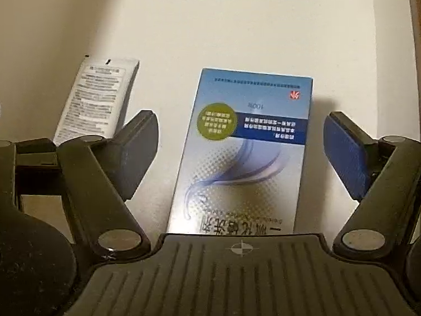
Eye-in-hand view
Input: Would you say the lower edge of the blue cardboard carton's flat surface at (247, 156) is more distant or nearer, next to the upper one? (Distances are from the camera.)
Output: nearer
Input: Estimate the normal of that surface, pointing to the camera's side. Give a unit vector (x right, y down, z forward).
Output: [-0.20, -0.24, -0.95]
